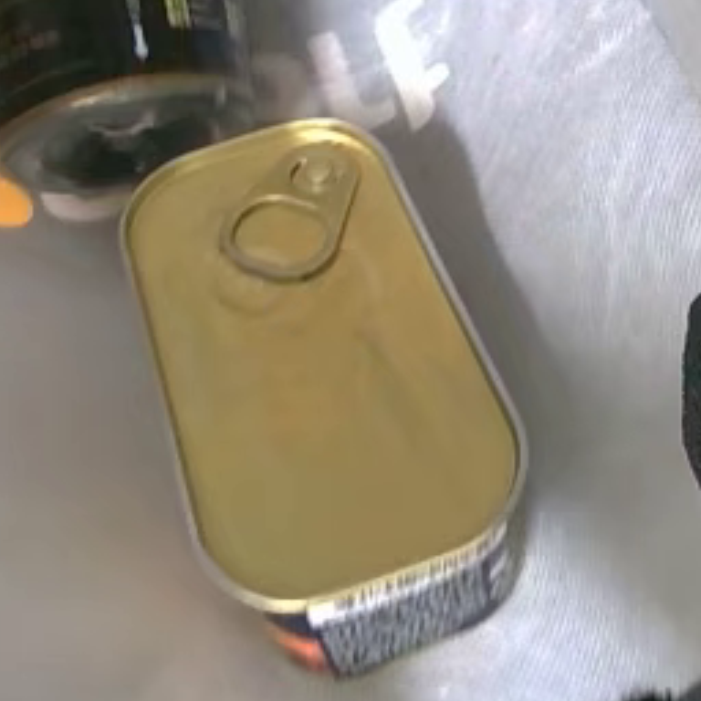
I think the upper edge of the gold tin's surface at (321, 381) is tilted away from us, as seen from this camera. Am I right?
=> yes
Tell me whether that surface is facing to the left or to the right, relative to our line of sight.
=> to the left
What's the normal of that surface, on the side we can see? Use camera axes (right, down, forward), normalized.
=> [-0.16, -0.41, -0.90]
